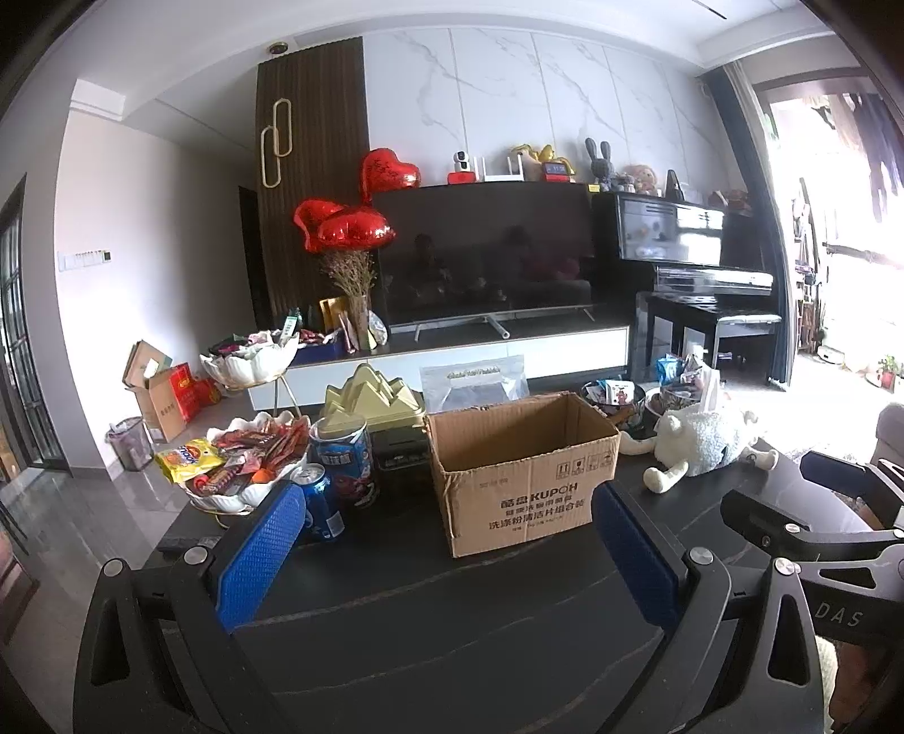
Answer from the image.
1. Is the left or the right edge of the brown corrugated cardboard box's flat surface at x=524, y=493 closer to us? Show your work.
Normal (right, down, forward): (0.18, 0.34, -0.93)
Result: Left.
